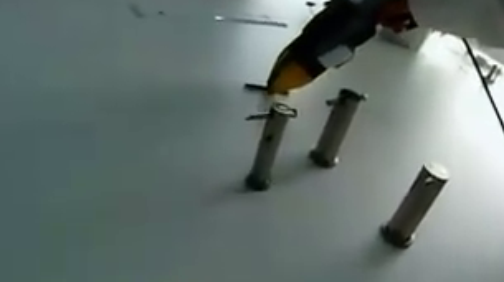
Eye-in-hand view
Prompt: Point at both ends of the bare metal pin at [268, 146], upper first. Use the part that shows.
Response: [282, 103] and [256, 190]

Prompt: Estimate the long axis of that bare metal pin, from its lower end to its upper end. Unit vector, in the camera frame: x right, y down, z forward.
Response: [0.22, -0.82, -0.53]

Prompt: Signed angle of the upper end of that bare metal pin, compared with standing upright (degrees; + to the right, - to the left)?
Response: -1

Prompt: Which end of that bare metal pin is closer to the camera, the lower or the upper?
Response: the upper end

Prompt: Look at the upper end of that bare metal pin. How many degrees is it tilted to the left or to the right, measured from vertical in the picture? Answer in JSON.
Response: {"direction": "right", "degrees": 17}

